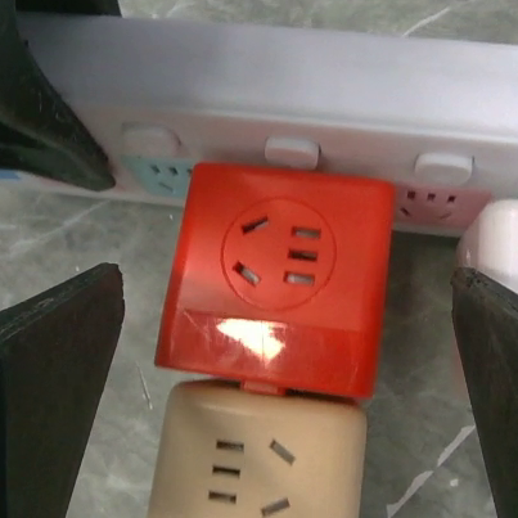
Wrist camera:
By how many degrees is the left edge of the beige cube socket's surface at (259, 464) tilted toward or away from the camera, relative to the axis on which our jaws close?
5° away
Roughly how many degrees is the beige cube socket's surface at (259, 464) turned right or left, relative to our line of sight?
10° left
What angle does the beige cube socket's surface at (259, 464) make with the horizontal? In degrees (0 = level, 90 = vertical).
7°
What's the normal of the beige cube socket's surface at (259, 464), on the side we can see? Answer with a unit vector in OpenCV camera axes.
x=-0.17, y=-0.11, z=-0.98
